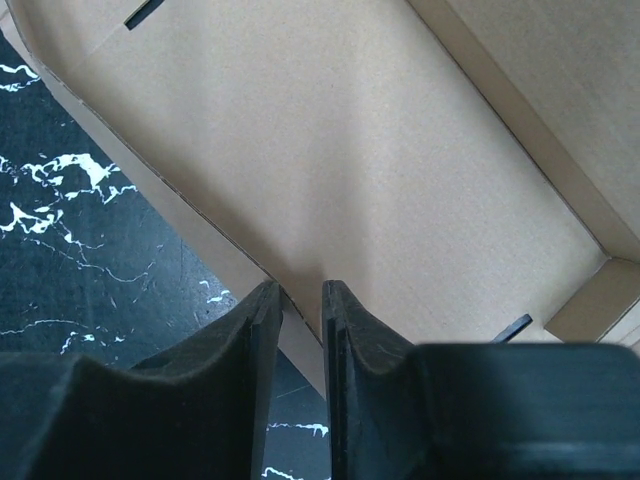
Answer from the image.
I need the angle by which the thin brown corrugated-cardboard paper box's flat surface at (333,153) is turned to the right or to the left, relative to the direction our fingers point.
4 degrees to the left
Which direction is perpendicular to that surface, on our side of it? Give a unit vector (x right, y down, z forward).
[-0.02, 0.10, -0.99]
